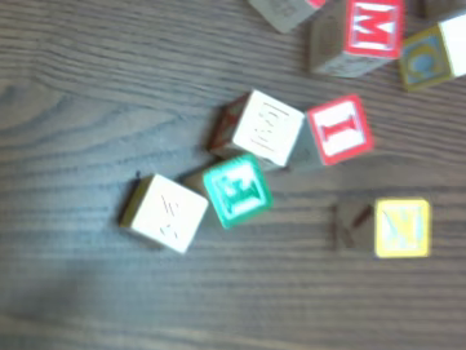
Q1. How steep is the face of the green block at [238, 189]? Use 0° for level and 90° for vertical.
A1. 2 deg

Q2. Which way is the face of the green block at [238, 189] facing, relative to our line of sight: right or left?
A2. right

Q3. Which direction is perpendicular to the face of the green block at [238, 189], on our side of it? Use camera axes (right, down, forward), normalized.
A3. (0.41, -0.08, -0.91)

